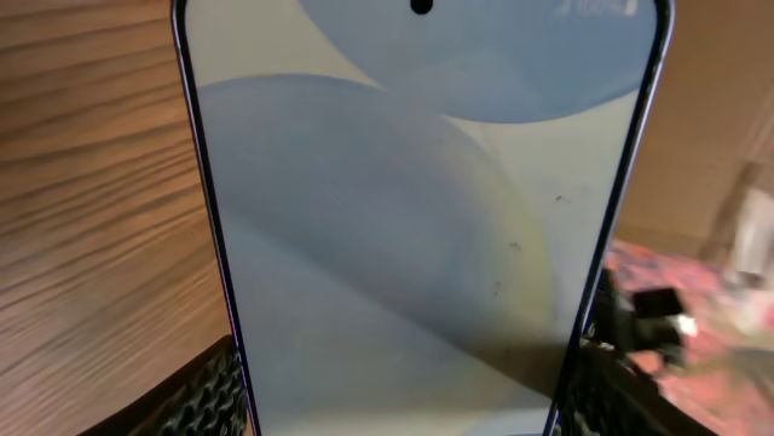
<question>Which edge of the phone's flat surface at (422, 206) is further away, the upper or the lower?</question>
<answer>Lower</answer>
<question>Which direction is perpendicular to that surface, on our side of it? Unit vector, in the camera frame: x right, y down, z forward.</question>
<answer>[-0.03, 0.41, -0.91]</answer>
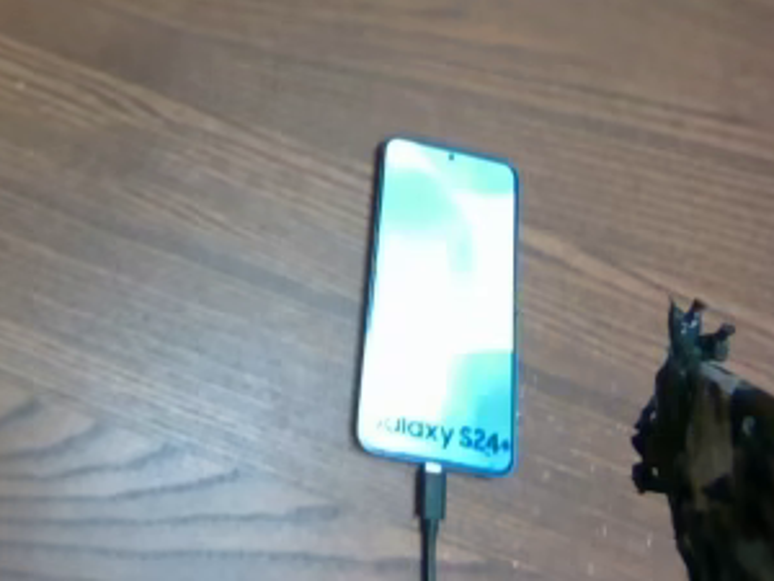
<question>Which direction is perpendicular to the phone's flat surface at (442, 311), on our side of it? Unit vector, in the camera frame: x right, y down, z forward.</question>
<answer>[0.34, -0.22, -0.91]</answer>
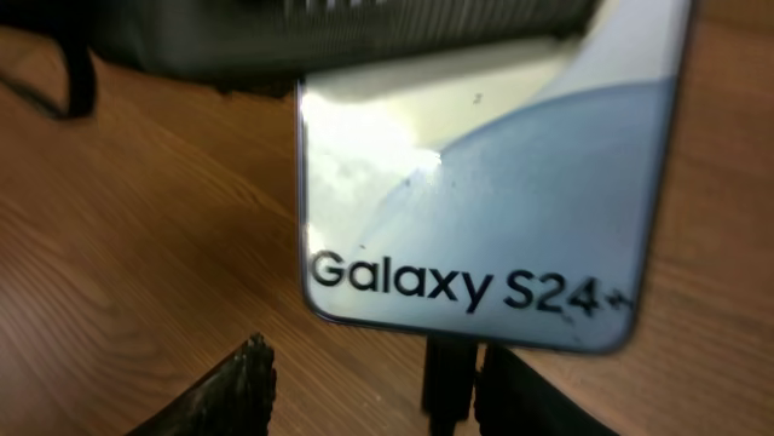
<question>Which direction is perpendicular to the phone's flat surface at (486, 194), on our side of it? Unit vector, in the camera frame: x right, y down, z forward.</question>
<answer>[-0.22, 0.15, -0.96]</answer>
